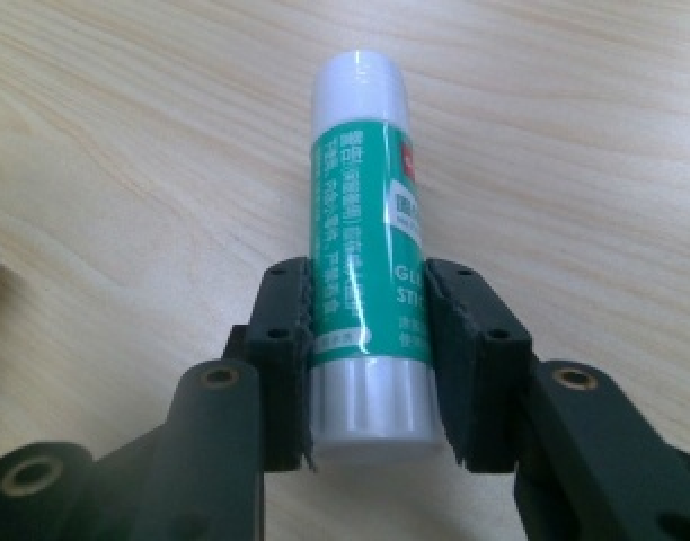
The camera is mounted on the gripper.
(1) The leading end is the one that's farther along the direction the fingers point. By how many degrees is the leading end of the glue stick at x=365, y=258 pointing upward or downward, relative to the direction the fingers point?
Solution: 45° up
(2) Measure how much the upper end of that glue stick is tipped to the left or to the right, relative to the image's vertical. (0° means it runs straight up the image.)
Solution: 1° left
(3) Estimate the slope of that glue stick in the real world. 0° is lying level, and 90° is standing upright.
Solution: 3°
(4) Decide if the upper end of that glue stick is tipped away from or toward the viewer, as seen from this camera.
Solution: away
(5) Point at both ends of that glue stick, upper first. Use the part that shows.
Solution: x=361, y=50 and x=368, y=463
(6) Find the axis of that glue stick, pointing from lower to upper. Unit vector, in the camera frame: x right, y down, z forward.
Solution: [0.00, -0.89, 0.46]
